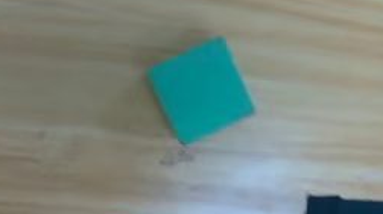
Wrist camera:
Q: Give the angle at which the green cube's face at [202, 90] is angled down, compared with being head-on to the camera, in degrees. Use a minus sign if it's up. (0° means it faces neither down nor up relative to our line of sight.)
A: -2
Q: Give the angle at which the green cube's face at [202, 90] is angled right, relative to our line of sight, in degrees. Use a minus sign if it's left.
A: 6
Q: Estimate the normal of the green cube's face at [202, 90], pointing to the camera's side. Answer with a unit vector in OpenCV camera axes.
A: x=0.08, y=-0.01, z=-1.00
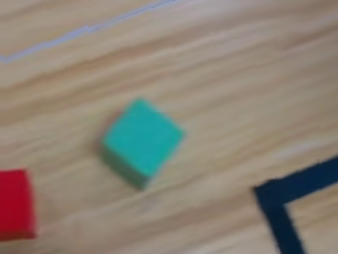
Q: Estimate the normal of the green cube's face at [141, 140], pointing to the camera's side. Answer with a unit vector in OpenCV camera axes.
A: x=0.18, y=-0.36, z=-0.92
